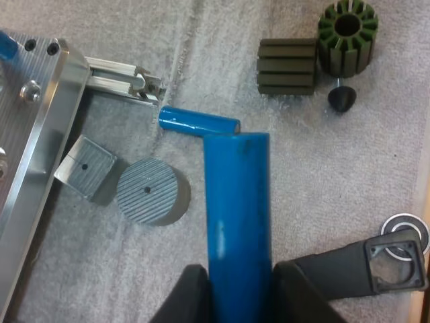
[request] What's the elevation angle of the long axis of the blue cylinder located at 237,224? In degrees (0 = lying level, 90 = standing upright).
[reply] 19 degrees
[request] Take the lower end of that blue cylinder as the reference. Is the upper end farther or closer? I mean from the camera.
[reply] closer
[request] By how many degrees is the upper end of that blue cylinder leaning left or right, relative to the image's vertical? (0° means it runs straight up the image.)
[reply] 1 degree left
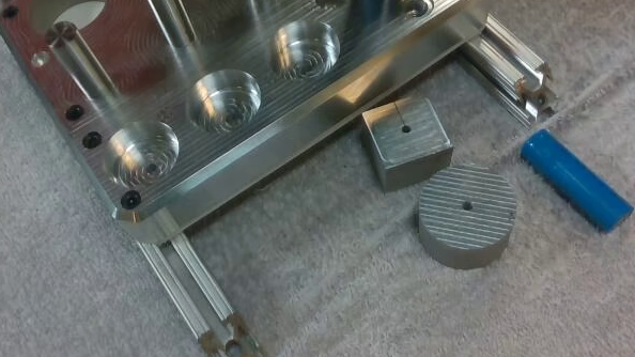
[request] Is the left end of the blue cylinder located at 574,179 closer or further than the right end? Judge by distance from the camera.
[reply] further
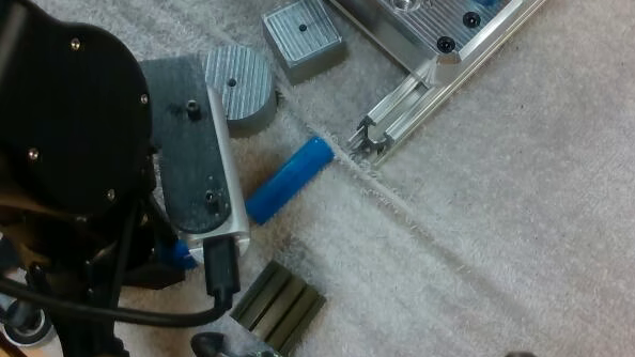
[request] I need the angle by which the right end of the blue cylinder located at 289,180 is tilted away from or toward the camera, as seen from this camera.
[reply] 10 degrees away
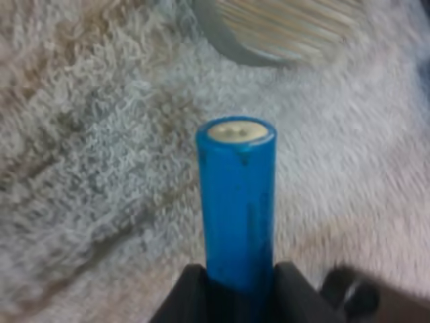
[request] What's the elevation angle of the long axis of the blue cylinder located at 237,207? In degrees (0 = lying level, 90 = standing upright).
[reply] 13 degrees
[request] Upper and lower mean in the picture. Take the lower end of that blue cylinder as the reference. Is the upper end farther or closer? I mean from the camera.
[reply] closer
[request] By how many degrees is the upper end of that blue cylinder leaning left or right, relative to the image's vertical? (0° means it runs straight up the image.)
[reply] 4 degrees left
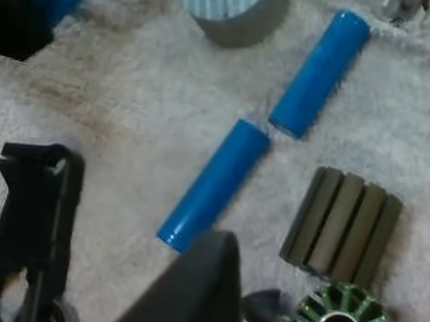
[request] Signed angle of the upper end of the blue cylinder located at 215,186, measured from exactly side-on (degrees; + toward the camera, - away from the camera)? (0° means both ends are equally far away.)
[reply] -2
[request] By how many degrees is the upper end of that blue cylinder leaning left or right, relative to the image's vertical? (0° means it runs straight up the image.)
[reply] 35 degrees right
